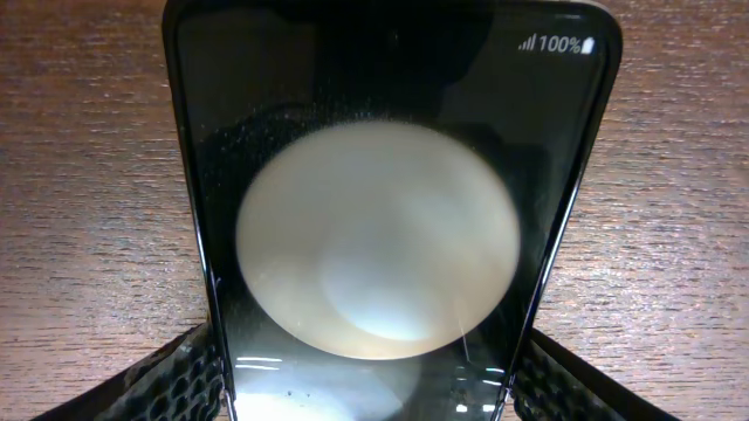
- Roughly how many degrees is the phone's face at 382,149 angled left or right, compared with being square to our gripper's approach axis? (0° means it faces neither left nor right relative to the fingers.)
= 0 deg
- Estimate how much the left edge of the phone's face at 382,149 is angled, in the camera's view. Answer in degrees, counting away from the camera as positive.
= -1
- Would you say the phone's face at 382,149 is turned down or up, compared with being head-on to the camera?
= Down
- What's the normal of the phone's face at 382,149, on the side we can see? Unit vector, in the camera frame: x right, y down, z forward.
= [-0.01, 0.34, -0.94]
